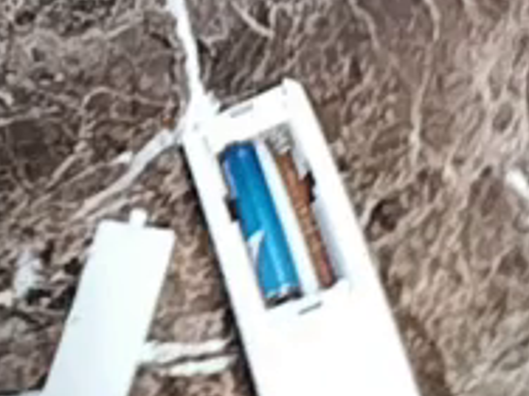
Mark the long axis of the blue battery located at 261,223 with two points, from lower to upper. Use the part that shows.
285,300 and 235,147

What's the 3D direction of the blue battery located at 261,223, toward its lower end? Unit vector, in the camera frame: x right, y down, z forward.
(0.31, 0.86, -0.41)

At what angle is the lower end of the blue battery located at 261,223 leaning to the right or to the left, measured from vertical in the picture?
18 degrees to the right.

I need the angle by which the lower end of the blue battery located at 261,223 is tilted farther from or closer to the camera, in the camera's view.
23 degrees closer to the camera.

